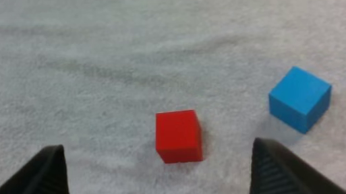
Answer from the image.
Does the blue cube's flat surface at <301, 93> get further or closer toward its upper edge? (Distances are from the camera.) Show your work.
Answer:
Normal (right, down, forward): [-0.23, -0.49, -0.84]
Result: further
